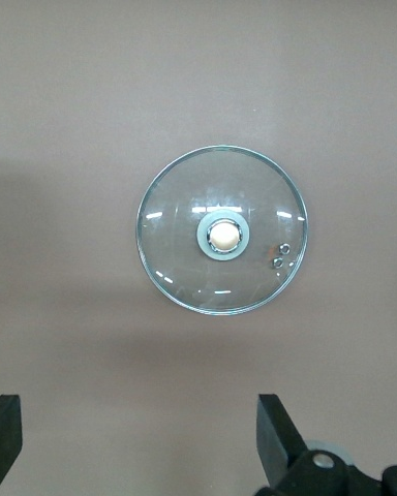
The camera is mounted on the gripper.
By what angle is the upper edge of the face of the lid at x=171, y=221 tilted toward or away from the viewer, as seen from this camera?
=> 3 deg toward the viewer
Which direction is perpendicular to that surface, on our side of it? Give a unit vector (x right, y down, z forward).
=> [0.01, 0.12, -0.99]
